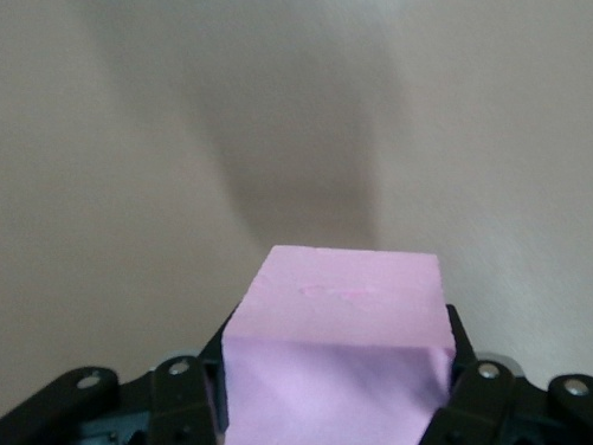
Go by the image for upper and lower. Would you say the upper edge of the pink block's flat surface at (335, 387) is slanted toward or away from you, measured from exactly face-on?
Toward me
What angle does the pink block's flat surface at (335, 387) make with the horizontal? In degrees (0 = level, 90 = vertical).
3 deg
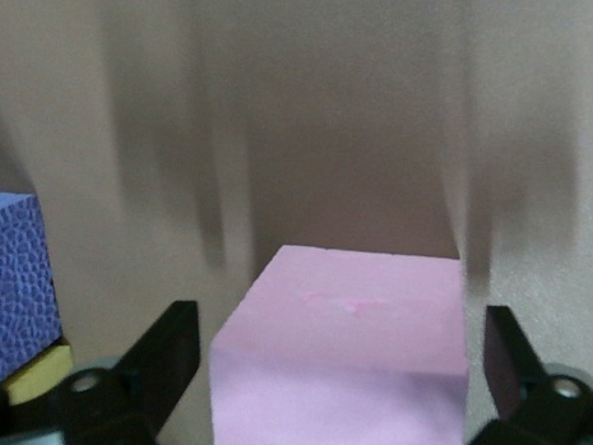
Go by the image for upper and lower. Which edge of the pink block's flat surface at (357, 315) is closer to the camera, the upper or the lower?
The lower edge
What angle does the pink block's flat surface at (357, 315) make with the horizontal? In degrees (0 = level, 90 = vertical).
87 deg
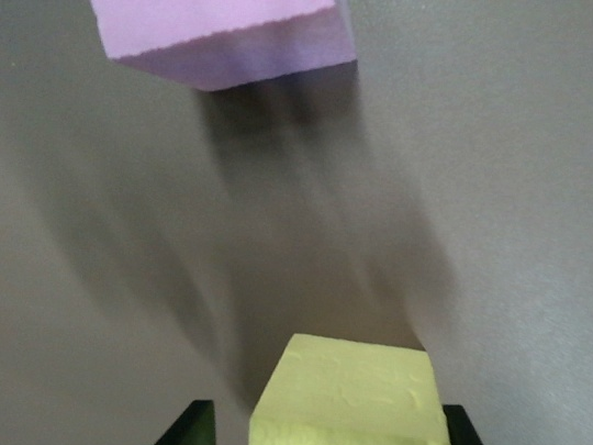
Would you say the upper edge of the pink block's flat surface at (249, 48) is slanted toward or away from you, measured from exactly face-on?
Toward me
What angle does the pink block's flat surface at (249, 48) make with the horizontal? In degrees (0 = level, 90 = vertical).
89 deg
